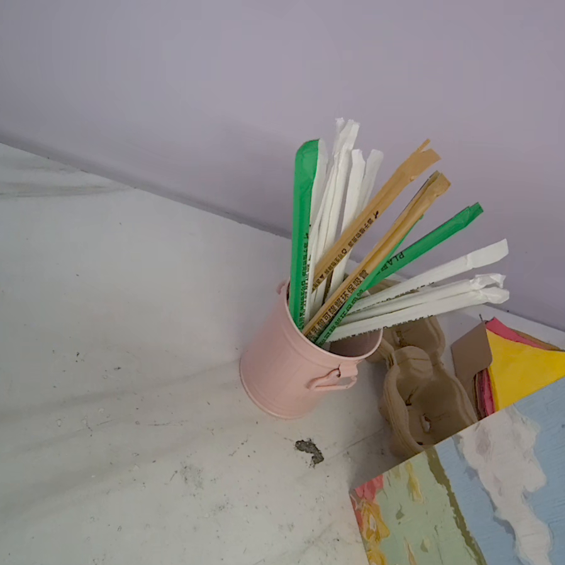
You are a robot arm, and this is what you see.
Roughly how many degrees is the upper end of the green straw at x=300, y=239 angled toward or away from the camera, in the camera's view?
Toward by 32 degrees
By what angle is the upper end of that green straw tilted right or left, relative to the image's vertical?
Right by 3 degrees
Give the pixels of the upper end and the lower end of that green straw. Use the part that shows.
x=305, y=139 and x=296, y=329
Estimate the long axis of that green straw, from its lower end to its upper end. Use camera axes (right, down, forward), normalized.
[0.01, -0.81, -0.59]
